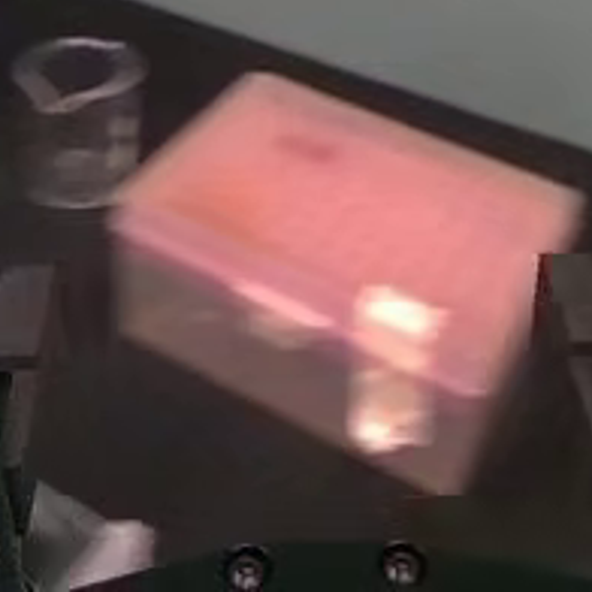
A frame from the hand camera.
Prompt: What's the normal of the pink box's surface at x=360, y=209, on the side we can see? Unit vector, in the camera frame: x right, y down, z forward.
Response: [0.09, -0.69, -0.72]

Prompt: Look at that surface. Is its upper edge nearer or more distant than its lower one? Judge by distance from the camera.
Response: more distant

